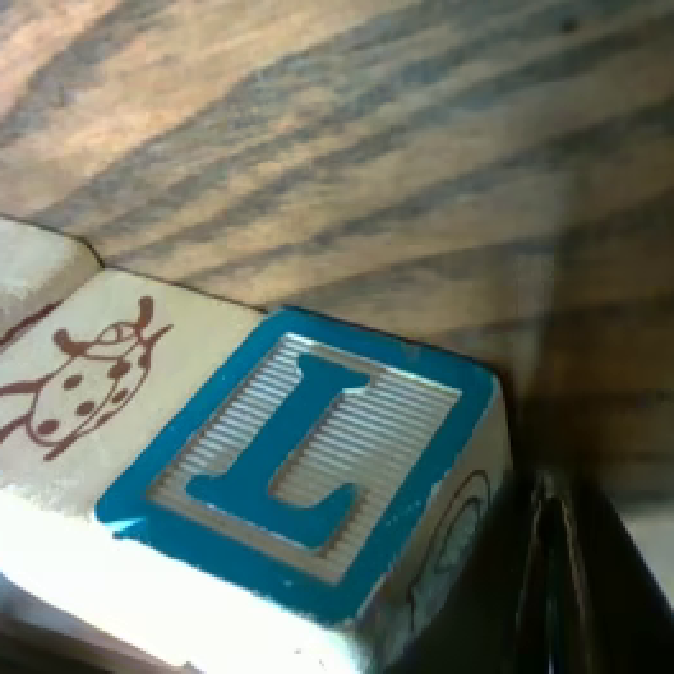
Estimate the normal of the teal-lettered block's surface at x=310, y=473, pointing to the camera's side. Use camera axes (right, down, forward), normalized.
[-0.26, -0.63, -0.73]
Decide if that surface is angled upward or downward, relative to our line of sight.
Upward.
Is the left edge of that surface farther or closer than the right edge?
Farther.
